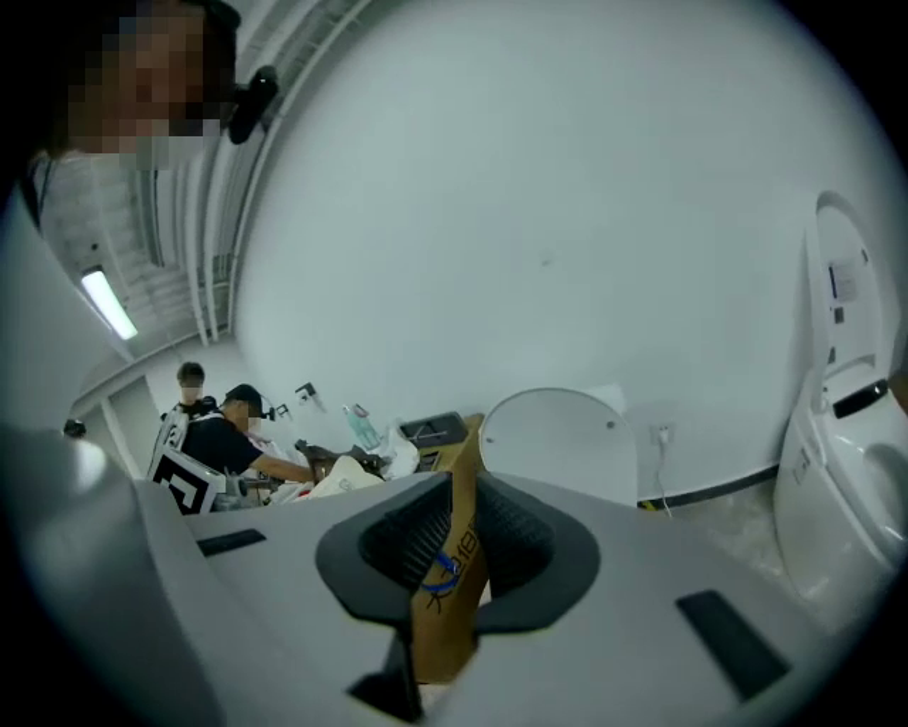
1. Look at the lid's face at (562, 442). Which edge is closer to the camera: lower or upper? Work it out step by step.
Normal (right, down, forward): x=-0.52, y=0.29, z=-0.81
Result: upper
